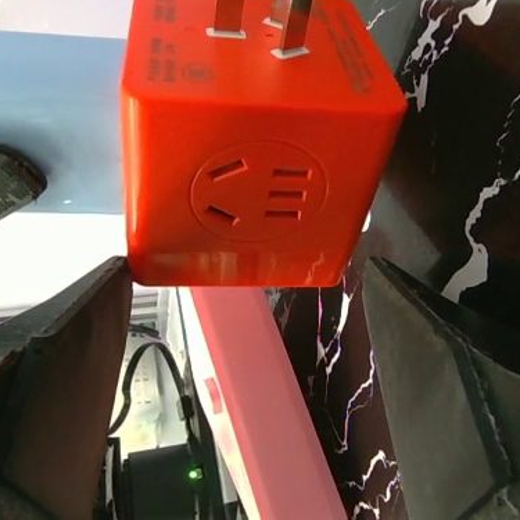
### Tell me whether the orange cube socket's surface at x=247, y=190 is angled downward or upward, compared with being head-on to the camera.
downward

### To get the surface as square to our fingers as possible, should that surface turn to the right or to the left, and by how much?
turn it 5 degrees to the left

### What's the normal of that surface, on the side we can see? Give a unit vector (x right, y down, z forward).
x=0.10, y=0.74, z=-0.67

